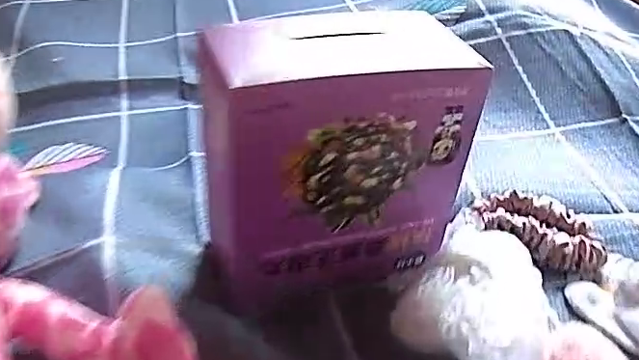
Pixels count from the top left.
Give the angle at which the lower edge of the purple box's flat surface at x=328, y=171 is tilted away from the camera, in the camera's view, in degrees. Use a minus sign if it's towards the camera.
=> 37
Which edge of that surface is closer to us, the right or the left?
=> left
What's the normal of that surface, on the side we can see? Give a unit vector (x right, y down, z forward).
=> (0.34, 0.58, -0.74)
